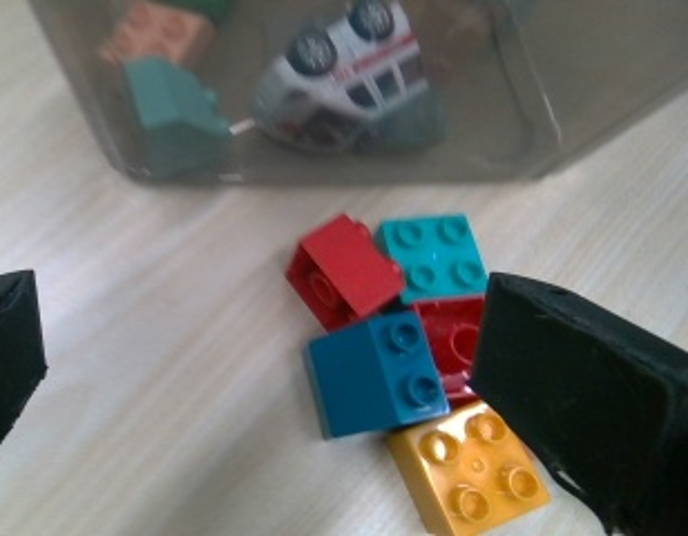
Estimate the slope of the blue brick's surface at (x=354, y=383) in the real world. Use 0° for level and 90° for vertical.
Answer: 48°
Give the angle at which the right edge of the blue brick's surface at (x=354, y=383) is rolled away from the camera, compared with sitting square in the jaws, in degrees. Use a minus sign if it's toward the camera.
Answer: -47
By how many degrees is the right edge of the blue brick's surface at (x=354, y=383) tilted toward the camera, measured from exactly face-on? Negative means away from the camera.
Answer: 31
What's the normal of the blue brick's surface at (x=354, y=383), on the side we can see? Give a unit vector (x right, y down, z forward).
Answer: (-0.53, -0.11, -0.84)
